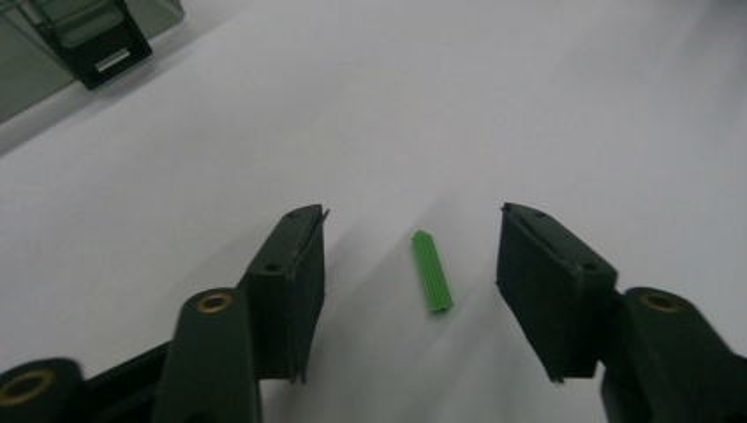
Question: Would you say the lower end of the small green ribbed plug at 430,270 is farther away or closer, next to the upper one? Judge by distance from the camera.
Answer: Closer.

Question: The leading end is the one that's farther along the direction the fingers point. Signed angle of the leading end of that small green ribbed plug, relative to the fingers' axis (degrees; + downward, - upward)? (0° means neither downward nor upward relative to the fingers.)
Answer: -42

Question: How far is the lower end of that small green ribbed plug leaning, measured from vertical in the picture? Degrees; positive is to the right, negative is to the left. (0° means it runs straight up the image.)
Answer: 17

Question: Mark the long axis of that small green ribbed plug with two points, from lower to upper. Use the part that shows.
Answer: 442,311 and 418,231

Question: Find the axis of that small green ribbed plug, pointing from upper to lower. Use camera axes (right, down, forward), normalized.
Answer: (0.20, 0.85, -0.49)

